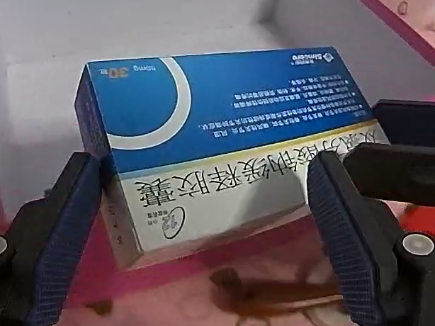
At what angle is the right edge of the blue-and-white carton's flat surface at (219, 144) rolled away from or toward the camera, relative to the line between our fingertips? Away from the camera by 18 deg.
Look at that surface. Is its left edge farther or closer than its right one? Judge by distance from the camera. Closer.
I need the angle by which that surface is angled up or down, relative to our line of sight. Up by 23 deg.
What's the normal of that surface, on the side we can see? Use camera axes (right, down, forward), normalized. (0.35, -0.33, -0.88)
